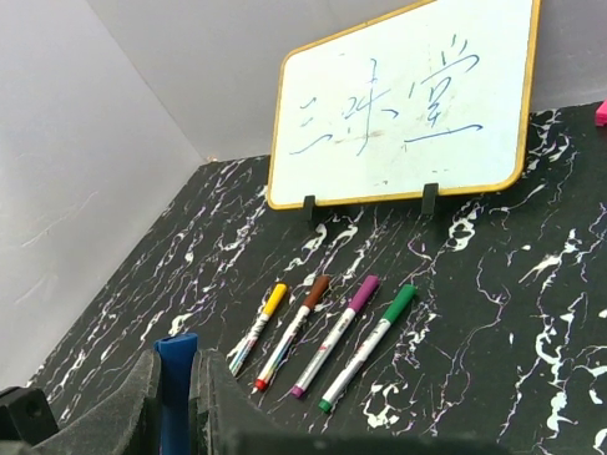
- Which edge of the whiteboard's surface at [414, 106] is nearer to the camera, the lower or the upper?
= Lower.
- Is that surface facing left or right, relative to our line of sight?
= Left.
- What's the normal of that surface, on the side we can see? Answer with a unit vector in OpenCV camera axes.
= [-0.59, -0.22, -0.78]
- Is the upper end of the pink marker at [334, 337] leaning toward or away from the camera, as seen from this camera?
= Away.
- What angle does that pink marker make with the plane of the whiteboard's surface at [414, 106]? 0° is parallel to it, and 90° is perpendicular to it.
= 31°.
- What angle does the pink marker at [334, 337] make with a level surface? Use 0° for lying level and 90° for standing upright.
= 1°.
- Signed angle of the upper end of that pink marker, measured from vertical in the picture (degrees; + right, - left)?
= 34
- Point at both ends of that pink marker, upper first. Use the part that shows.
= [375, 276] and [294, 396]
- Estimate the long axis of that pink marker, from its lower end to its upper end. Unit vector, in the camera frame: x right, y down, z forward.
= [0.53, -0.71, 0.46]
